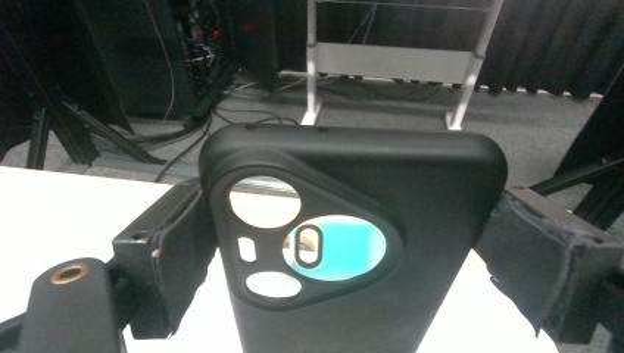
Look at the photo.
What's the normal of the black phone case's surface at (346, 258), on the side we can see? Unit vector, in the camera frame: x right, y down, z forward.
[0.01, 0.47, -0.88]
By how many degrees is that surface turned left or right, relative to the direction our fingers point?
0 deg
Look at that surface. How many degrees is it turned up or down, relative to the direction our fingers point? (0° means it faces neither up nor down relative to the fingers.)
10 deg down
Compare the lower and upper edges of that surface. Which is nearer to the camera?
upper
